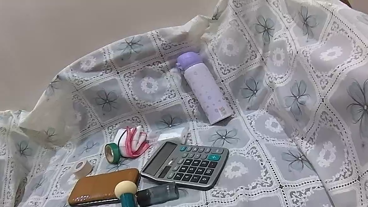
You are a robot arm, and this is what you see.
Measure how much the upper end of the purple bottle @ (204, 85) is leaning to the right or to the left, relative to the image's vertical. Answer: 31° left
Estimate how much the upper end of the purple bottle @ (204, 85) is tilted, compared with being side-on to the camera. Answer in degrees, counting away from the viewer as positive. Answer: 12
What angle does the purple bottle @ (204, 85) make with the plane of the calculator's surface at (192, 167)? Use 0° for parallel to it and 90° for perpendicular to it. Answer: 55°
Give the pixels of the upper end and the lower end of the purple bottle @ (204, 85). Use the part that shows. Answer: (183, 53) and (223, 119)
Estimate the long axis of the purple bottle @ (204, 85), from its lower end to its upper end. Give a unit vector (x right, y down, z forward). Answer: (-0.47, -0.86, 0.18)
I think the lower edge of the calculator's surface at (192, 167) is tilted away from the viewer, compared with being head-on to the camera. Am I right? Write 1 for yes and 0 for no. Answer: 0
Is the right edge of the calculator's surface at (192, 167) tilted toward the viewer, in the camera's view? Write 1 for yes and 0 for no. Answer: 1
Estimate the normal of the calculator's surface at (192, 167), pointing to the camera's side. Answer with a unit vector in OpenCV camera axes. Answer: (-0.23, -0.90, -0.37)
